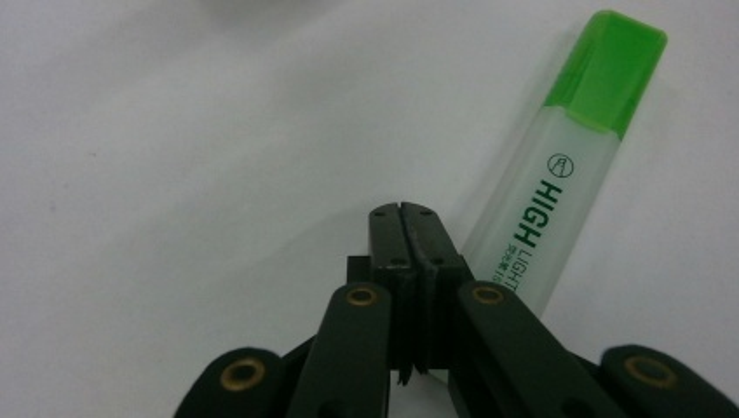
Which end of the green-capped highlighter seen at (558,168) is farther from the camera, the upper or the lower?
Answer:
upper
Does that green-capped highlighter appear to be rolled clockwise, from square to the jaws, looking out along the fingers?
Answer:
yep
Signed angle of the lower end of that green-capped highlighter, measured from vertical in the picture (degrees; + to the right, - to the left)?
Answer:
-27
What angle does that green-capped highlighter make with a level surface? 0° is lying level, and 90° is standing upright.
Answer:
7 degrees
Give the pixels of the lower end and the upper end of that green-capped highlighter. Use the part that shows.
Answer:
(495,292) and (635,16)
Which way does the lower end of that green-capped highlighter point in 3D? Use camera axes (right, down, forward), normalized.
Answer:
[-0.48, 0.87, -0.09]
